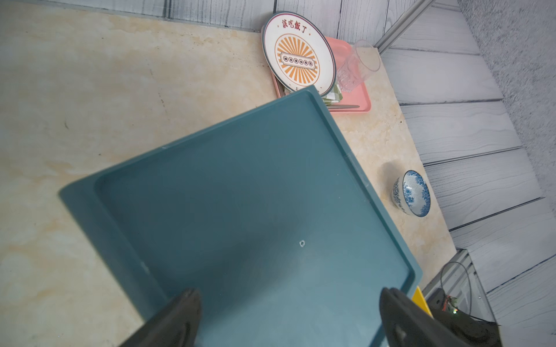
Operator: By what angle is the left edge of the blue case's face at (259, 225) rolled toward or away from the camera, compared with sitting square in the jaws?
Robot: Toward the camera by 27°
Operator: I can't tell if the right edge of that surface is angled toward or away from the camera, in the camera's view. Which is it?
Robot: Away from the camera
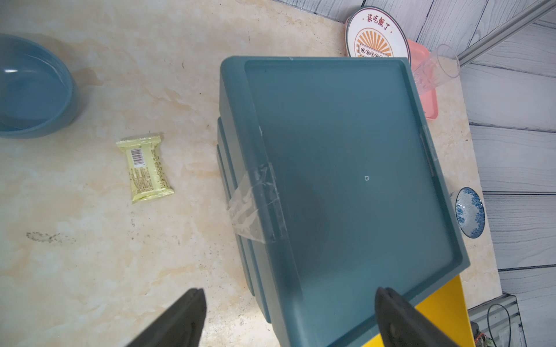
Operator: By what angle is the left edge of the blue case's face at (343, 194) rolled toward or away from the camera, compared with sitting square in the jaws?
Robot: Toward the camera by 22°
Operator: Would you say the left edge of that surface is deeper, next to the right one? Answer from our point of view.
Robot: No
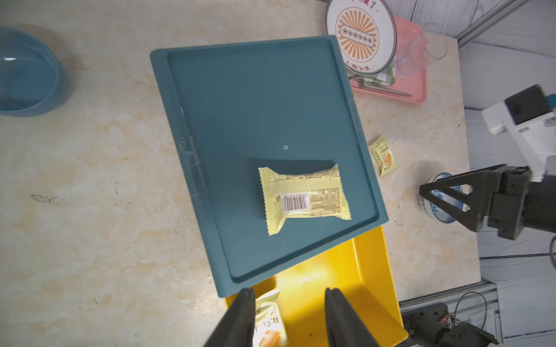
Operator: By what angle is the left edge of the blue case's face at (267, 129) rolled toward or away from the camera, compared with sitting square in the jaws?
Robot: Toward the camera by 16°
